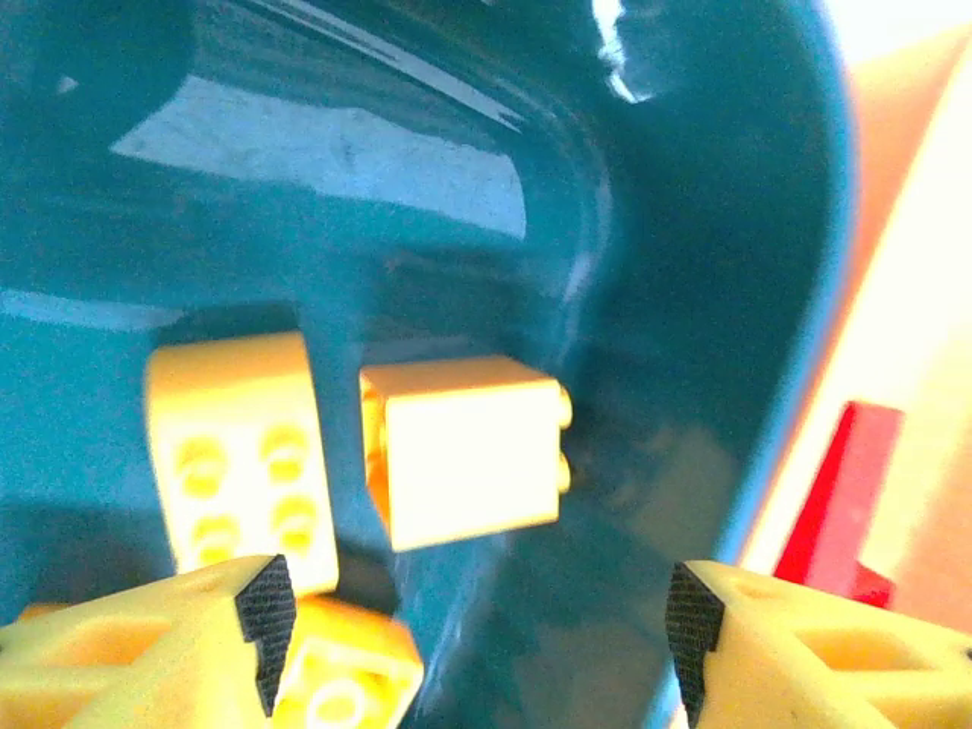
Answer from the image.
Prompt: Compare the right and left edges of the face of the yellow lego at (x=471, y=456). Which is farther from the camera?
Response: Right

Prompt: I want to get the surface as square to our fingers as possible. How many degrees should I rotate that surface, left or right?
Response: Turn it 20 degrees left

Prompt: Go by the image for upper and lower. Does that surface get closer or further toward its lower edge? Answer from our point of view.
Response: Further

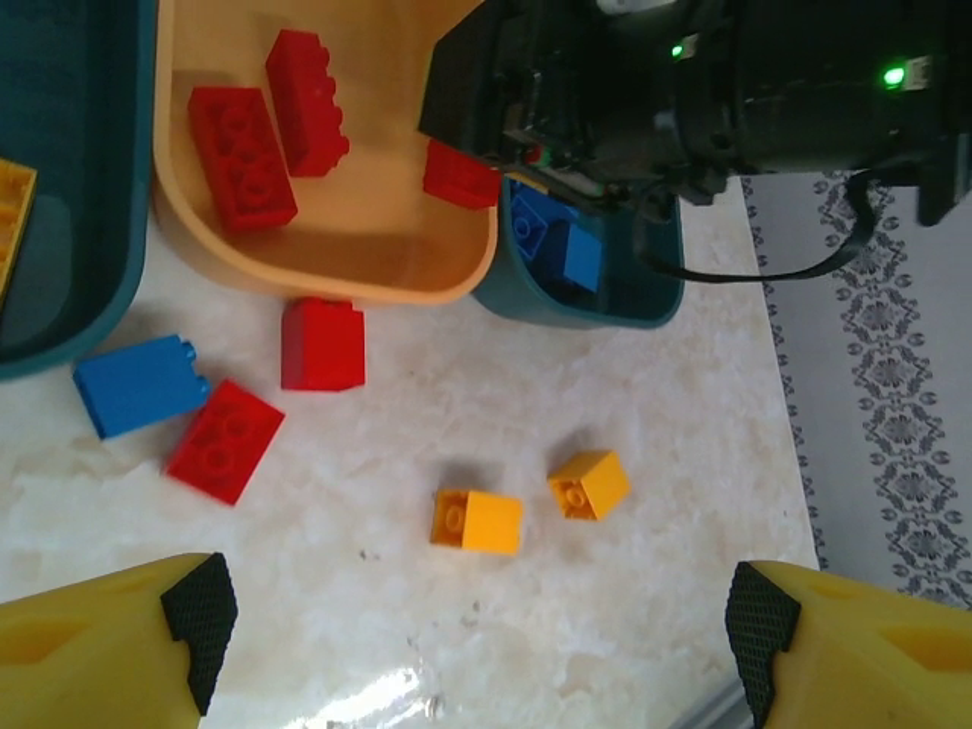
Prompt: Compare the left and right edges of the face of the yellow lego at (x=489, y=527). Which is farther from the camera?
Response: Right

